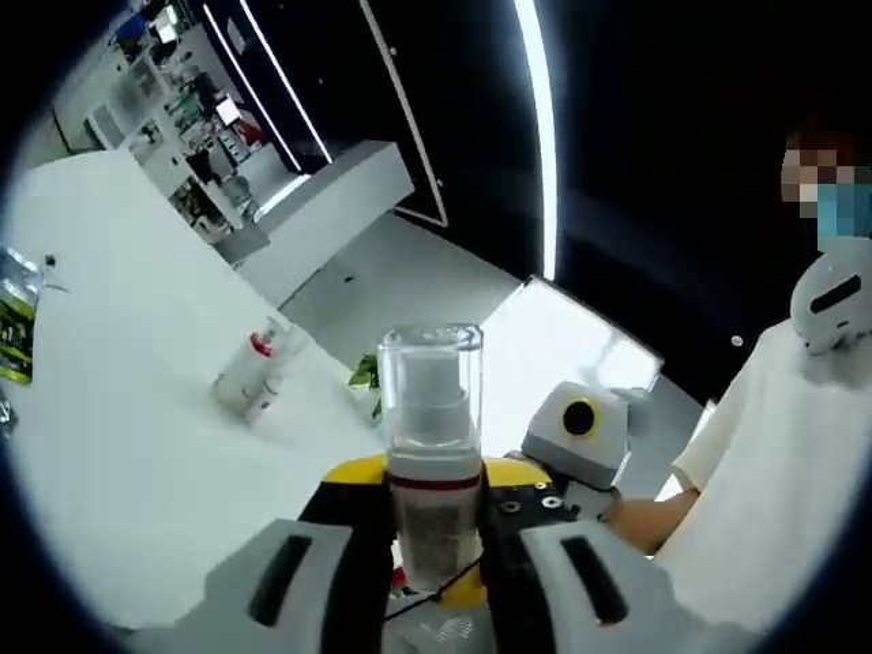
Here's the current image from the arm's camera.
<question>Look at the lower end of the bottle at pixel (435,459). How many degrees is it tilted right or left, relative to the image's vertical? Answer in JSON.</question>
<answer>{"direction": "right", "degrees": 2}</answer>
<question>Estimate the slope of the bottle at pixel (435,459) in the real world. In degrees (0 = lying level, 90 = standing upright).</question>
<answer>42 degrees.</answer>
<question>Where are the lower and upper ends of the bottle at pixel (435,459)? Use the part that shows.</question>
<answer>(439,590) and (432,325)</answer>
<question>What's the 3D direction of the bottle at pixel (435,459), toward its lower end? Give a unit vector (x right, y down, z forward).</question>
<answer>(0.02, 1.00, 0.01)</answer>
